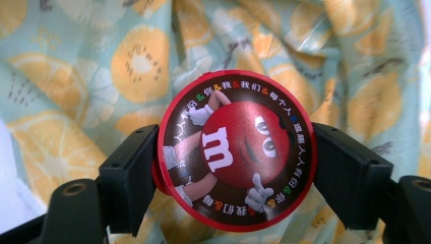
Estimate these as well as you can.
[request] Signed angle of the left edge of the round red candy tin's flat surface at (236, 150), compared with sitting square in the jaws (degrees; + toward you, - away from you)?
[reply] 4
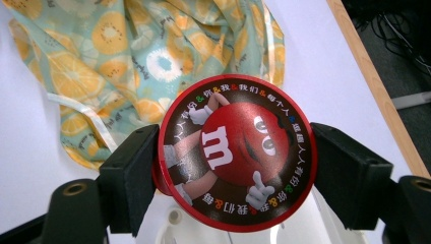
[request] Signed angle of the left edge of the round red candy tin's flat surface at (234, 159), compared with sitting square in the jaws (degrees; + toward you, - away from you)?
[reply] 5
